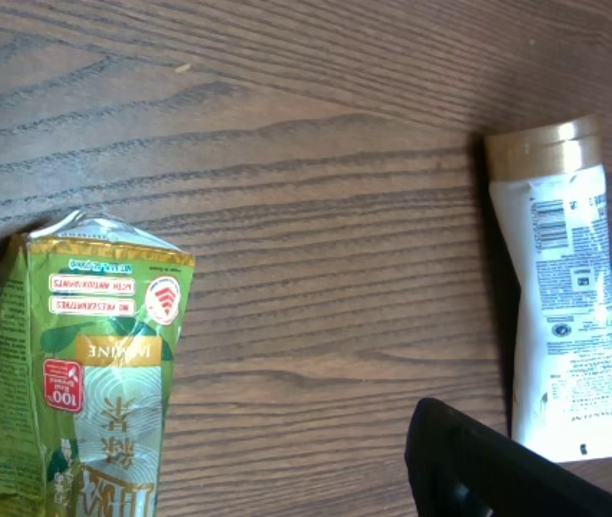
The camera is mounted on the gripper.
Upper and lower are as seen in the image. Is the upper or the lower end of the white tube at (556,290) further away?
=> the lower end
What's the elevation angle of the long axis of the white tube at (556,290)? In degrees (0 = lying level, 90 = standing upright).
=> 4°
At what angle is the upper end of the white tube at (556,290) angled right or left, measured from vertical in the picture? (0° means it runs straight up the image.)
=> left by 2°
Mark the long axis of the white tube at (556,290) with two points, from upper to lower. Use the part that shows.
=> (550,124) and (564,463)
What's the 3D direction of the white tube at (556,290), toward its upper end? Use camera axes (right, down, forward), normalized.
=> [-0.16, -0.95, -0.29]
